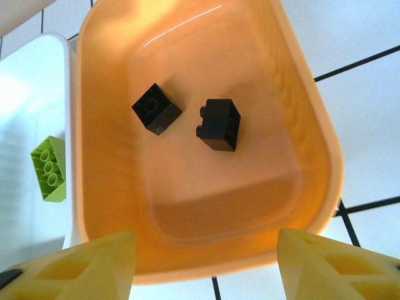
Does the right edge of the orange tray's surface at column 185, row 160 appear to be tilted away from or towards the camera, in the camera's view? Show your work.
Normal (right, down, forward): x=-0.38, y=-0.27, z=-0.88
Result: towards the camera
